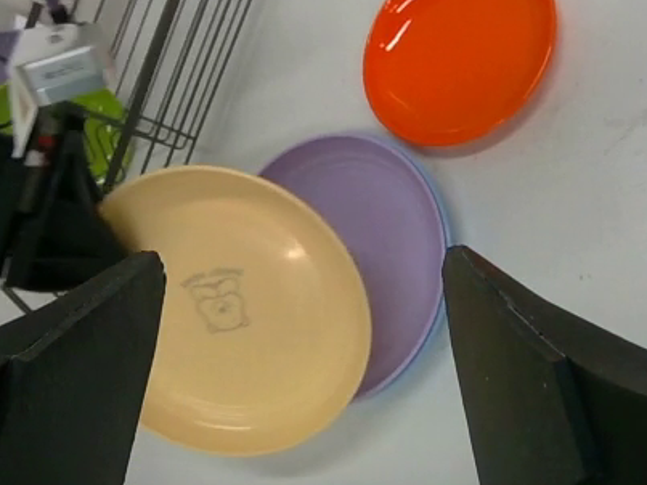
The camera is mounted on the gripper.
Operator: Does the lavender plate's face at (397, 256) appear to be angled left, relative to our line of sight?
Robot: yes
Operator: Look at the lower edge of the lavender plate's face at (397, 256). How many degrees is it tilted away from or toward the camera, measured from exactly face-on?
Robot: toward the camera by 8 deg
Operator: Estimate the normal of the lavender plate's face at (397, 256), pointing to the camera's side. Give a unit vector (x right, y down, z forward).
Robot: (-0.64, -0.13, -0.76)
